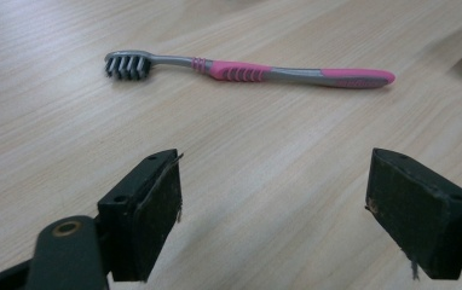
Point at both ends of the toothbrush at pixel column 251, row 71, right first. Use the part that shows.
column 393, row 84 and column 104, row 59
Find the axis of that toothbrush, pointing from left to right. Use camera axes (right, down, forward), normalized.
(0.99, 0.09, -0.09)
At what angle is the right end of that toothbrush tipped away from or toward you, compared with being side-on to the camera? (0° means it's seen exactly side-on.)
Toward me by 3 degrees
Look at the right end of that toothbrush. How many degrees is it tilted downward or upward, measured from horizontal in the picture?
Downward by 5 degrees
